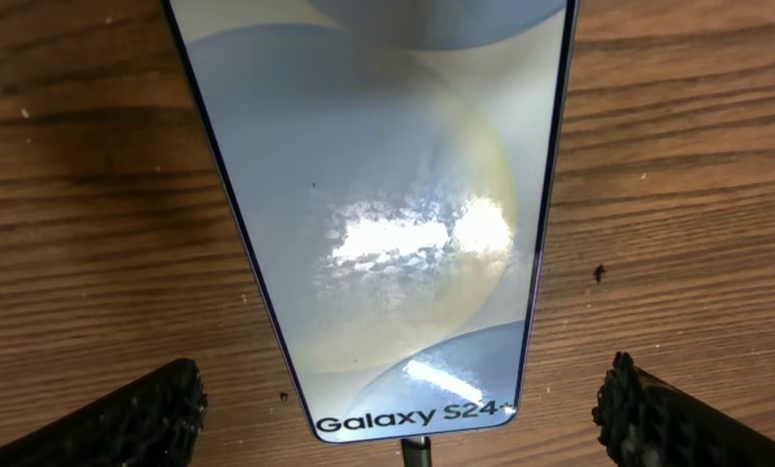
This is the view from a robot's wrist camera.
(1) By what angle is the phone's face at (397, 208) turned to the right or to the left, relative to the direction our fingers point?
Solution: right by 6 degrees
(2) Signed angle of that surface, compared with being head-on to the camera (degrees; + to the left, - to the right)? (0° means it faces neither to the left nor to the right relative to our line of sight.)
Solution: -5
